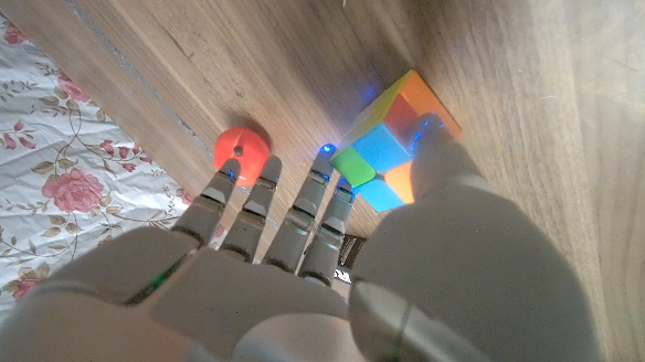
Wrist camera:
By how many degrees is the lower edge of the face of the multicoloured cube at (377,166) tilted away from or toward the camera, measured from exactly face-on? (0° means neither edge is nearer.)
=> Away from the camera by 41 deg
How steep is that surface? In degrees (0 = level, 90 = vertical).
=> 5 deg
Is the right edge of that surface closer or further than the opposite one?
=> Closer
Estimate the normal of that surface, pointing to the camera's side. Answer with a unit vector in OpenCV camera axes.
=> [-0.39, 0.68, -0.62]
